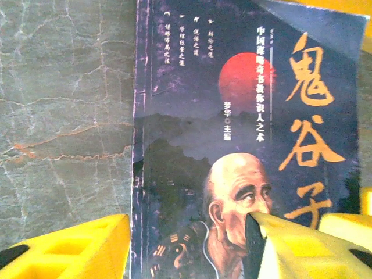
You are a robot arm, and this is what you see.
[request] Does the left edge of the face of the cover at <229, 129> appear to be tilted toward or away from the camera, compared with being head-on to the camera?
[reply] Toward.
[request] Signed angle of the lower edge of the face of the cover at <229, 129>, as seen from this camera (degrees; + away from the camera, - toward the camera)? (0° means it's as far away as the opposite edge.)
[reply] -5
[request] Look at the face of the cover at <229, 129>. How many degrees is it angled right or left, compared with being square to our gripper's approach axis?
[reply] Right by 20°.
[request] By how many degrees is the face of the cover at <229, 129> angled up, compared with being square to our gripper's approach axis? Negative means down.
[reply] 27
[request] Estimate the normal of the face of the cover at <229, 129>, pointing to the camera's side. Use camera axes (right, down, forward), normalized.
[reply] [0.30, -0.03, -0.95]
